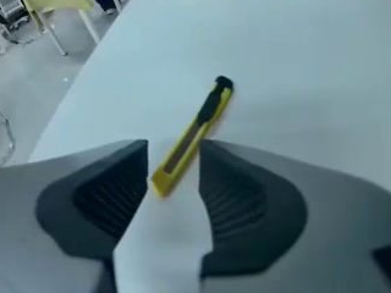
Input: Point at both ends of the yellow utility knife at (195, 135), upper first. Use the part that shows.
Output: (230, 80) and (154, 192)
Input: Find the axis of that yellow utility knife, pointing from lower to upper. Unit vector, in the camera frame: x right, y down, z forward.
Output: [0.54, -0.82, 0.20]
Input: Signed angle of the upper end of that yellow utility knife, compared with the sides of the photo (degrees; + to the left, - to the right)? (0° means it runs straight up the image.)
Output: -34
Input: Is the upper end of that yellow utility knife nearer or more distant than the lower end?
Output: More distant.
